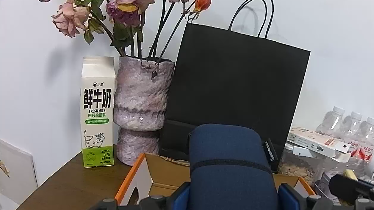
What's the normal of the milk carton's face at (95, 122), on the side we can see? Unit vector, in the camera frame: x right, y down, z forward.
(0.45, 0.26, -0.85)
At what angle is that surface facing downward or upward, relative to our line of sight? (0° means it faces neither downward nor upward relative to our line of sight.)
19° down
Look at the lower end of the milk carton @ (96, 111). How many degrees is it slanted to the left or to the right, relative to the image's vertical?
1° left
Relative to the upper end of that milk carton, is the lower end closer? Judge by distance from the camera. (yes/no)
No
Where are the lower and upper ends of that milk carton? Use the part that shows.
(98, 166) and (100, 56)
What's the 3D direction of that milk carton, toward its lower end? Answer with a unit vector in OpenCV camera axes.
(-0.12, 0.97, 0.20)
